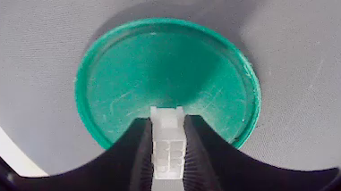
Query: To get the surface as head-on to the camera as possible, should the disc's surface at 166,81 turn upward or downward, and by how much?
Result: Turn it 20 deg upward.
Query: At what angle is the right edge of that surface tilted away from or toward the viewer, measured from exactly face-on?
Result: 7 deg toward the viewer.
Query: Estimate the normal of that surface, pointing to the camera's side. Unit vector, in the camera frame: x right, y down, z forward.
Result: x=-0.10, y=0.39, z=-0.92
